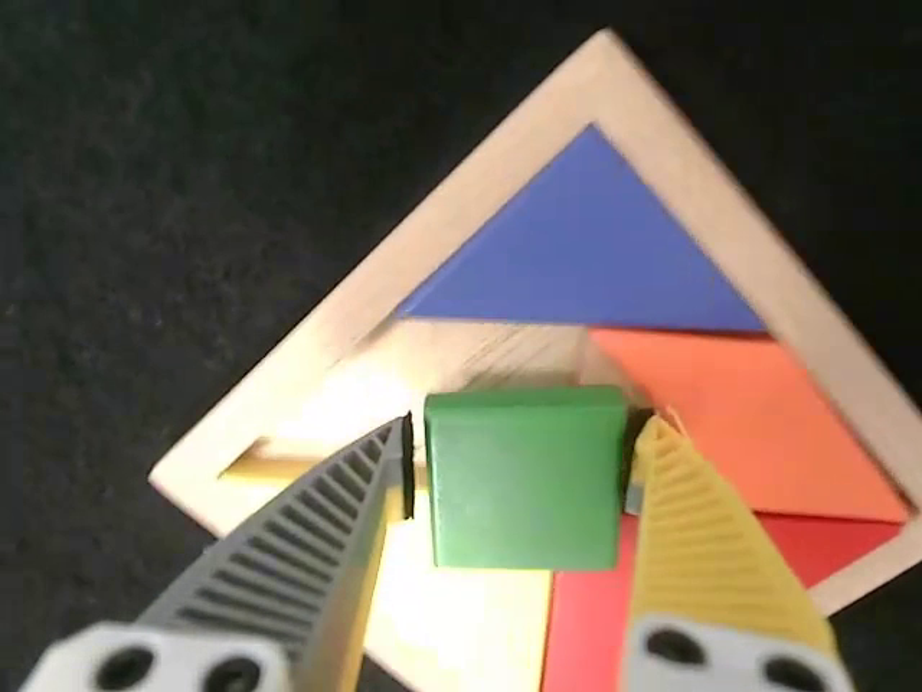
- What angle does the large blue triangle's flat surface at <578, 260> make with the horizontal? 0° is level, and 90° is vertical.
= 6 degrees.
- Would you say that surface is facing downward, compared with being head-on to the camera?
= Yes.
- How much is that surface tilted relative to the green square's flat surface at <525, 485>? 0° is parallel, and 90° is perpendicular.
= 8 degrees.
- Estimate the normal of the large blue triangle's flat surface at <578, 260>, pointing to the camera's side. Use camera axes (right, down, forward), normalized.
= [-0.03, 0.45, -0.89]
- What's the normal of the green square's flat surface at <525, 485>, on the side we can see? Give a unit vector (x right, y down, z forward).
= [0.05, 0.34, -0.94]
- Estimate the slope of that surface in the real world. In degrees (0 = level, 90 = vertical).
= 3 degrees.
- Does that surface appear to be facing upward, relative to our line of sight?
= No.
